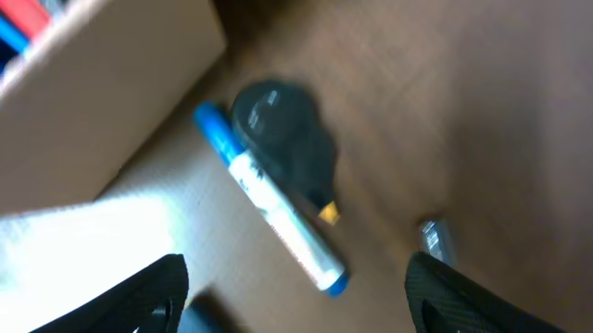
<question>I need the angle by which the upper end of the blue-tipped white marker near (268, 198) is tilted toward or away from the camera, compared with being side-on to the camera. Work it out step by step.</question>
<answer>Ends: upper (196, 107); lower (342, 292)
Axis, lower to upper (right, down, forward): [-0.62, -0.79, -0.02]
Result: Toward by 3 degrees.</answer>
